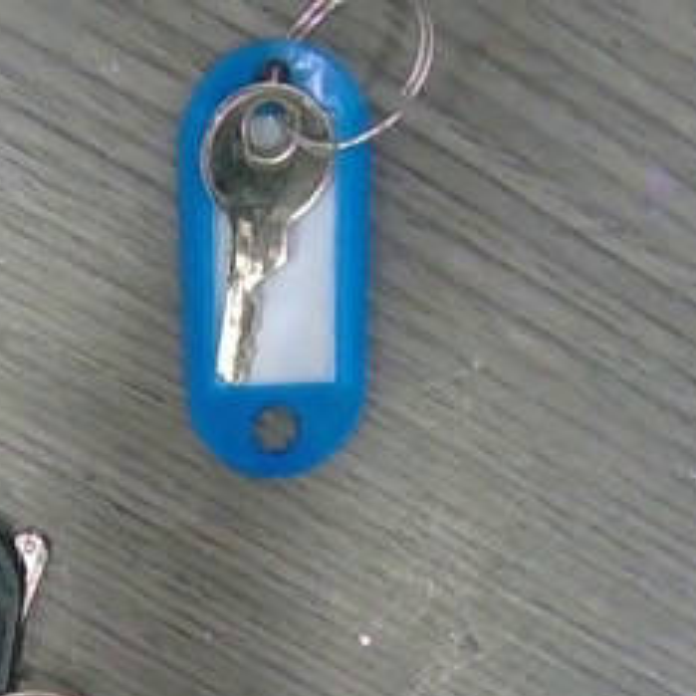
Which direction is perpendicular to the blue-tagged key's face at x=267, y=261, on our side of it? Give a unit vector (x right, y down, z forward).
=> [0.11, 0.10, -0.99]
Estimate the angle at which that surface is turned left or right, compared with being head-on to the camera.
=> 3° right.
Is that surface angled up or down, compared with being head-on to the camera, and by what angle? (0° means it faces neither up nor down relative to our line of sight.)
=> 2° down.
